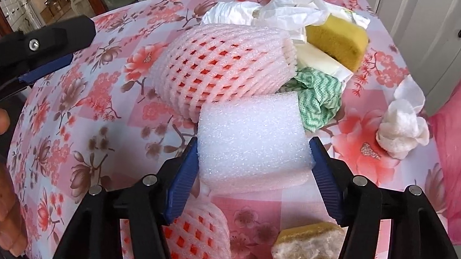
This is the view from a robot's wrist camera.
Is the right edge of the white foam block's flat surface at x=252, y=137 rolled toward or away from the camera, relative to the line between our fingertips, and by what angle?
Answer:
Toward by 3 degrees.
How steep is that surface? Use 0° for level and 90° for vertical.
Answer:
2 degrees.
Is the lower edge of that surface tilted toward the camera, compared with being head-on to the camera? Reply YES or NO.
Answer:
YES
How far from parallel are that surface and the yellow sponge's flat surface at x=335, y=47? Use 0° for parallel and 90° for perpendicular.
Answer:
85 degrees.
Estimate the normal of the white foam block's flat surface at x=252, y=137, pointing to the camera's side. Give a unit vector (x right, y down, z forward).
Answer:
(-0.15, -0.41, -0.90)
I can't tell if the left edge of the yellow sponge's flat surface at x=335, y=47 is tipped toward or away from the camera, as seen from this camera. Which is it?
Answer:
Away.
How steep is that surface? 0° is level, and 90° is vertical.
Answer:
85 degrees.
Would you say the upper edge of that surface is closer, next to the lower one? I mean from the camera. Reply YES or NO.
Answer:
YES
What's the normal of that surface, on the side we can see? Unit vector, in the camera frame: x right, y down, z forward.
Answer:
(-0.70, 0.66, -0.27)
